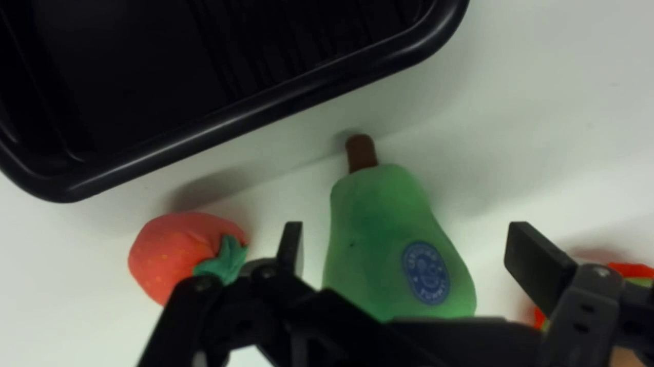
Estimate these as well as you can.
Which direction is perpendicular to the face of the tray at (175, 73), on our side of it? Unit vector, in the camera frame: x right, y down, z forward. (-0.13, 0.17, -0.98)
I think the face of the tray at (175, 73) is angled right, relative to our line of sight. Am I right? no
